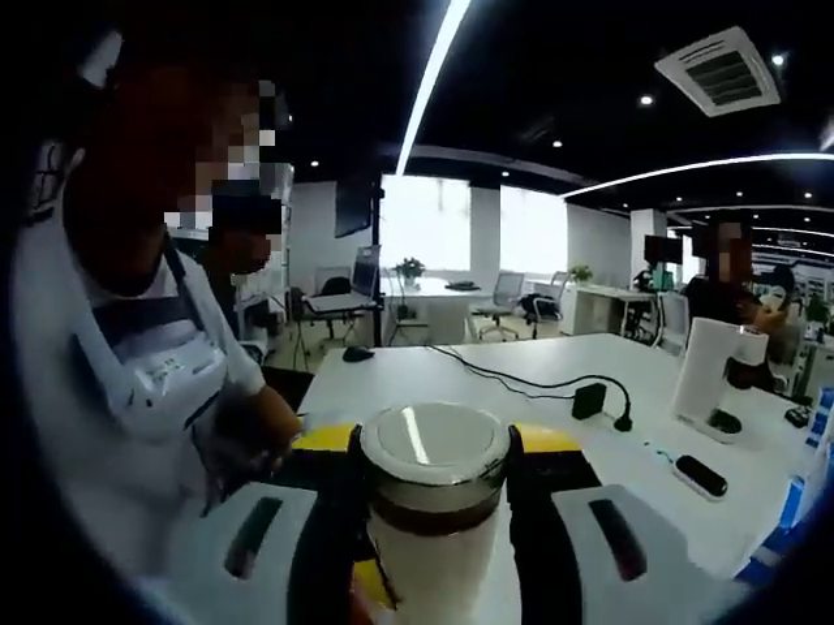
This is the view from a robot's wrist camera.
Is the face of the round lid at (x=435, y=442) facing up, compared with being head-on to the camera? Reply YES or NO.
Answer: YES
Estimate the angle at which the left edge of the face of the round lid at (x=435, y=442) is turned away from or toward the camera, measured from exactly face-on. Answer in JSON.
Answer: {"direction": "toward", "degrees": 2}
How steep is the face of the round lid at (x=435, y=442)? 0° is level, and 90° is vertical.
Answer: 4°
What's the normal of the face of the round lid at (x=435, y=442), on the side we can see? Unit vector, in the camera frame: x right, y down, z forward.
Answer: (0.01, -0.97, -0.26)
